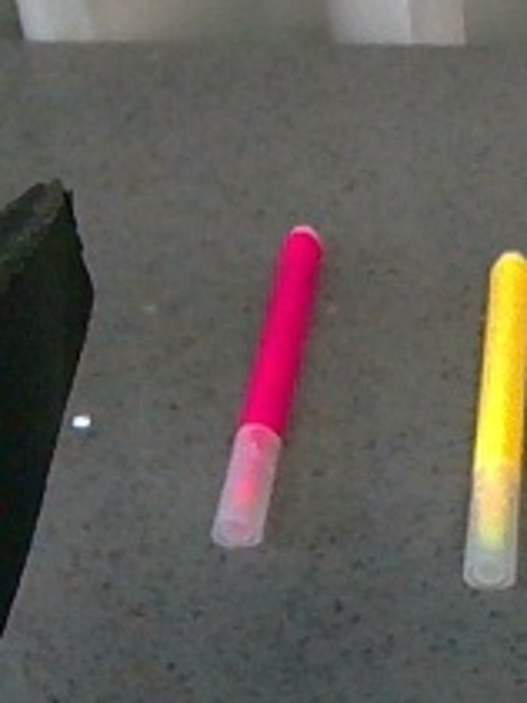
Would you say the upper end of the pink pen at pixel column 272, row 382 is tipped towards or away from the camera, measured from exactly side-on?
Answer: away
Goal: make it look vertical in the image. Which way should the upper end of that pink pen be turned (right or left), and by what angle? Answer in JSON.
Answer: {"turn": "left", "degrees": 13}
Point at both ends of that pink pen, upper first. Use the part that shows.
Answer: column 308, row 227 and column 233, row 549
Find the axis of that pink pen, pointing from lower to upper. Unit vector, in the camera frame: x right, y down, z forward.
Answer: x=0.17, y=-0.75, z=0.64
